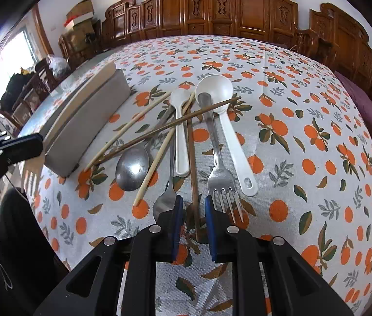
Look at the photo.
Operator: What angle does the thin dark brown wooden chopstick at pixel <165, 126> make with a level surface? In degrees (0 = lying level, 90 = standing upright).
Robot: 6°.
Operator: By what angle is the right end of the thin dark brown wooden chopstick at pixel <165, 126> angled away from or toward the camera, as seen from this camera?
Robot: 5° toward the camera.
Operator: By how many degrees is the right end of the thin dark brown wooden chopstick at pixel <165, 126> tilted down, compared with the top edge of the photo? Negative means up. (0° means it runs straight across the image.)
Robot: -25
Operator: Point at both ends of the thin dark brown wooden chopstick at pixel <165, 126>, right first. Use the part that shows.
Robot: <241, 97> and <93, 164>
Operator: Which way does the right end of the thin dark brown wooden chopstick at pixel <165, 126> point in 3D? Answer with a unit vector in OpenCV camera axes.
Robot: [0.91, -0.41, -0.03]
